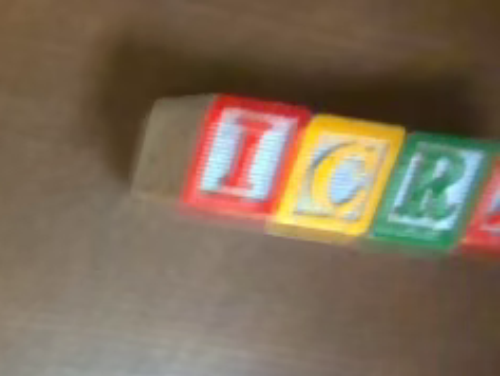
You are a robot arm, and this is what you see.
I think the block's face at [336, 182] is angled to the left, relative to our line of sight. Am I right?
Nope.
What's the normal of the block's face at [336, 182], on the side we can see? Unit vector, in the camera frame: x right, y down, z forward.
[0.56, 0.14, -0.82]
